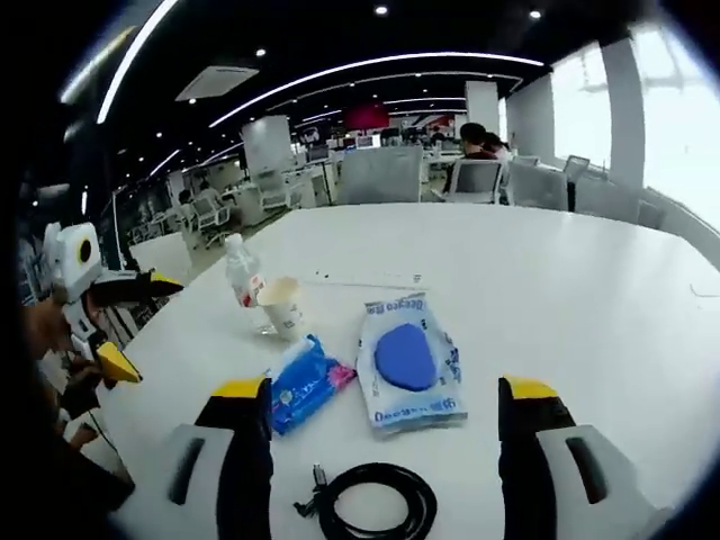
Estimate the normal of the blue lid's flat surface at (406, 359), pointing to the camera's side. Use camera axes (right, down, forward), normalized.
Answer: [-0.13, -0.85, -0.52]
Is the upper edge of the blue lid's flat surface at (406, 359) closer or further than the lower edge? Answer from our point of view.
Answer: Further
